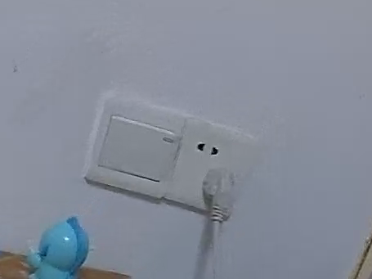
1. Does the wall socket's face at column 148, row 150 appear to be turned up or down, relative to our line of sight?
down
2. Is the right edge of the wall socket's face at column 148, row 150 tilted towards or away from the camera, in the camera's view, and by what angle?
away from the camera by 19°
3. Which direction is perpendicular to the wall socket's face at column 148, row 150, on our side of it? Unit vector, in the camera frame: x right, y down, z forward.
(0.37, 0.28, -0.89)
